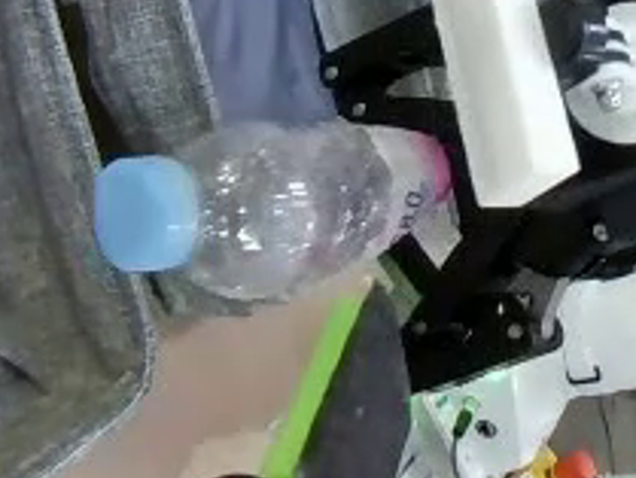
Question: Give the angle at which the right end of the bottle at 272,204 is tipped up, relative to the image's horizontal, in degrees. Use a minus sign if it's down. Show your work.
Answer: Ends: right 448,171; left 96,236
Result: 11

